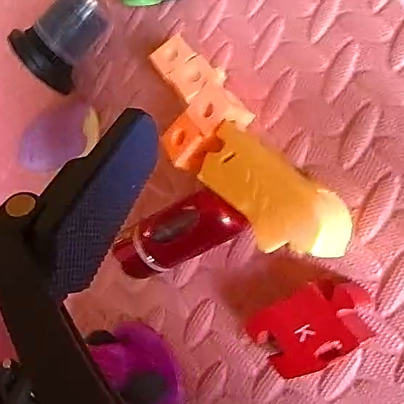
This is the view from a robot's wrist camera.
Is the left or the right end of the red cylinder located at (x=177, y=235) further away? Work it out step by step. Ends: right (x=234, y=201); left (x=120, y=266)
Axis, left to right (right, down, forward): (0.74, -0.49, -0.47)
Result: left
